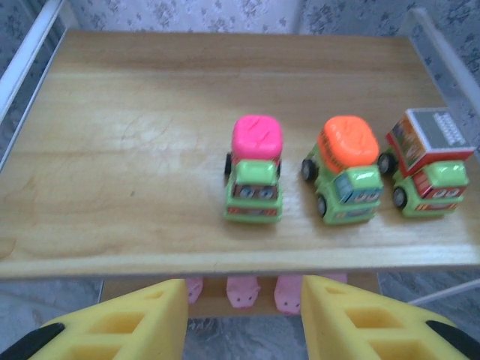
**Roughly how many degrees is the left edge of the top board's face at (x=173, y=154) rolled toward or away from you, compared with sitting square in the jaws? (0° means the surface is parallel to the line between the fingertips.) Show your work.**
Normal (right, down, forward): x=0.04, y=-0.52, z=-0.85
Line between the fingertips: x=1.00, y=-0.02, z=-0.01
Result: toward by 3°

